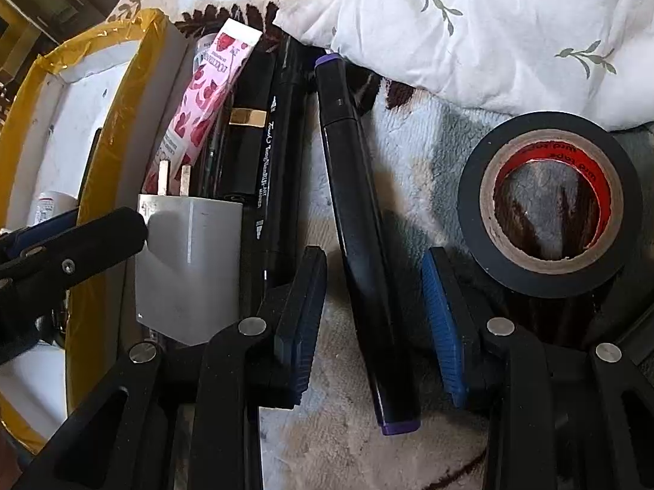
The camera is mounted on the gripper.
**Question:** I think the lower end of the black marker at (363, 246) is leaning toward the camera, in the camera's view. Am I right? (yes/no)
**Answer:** Yes.

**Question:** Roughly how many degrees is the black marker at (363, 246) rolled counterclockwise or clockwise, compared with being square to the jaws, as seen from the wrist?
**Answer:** Counterclockwise by 14 deg.

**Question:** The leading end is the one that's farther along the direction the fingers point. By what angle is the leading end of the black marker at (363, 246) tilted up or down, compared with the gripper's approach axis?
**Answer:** Up by 51 deg.

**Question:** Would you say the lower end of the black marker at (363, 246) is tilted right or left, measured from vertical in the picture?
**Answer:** Right.

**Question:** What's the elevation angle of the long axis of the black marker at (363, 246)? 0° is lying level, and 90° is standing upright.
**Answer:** 1 deg.

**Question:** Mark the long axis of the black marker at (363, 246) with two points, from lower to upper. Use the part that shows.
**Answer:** (402, 434) and (328, 55)

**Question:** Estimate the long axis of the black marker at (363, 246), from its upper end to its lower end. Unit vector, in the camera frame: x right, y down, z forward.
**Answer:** (0.15, 0.96, -0.24)

